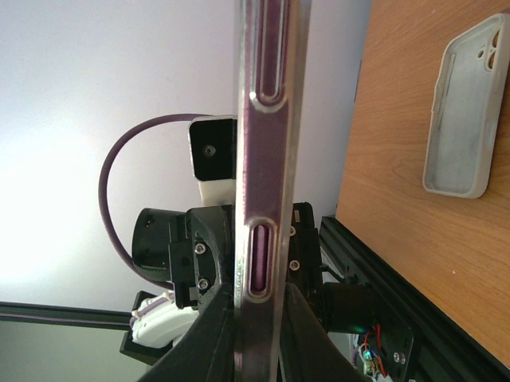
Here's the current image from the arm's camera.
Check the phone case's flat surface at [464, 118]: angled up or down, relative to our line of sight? up
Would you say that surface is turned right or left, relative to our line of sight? left
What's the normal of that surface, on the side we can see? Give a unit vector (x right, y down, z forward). (-0.99, -0.12, -0.07)
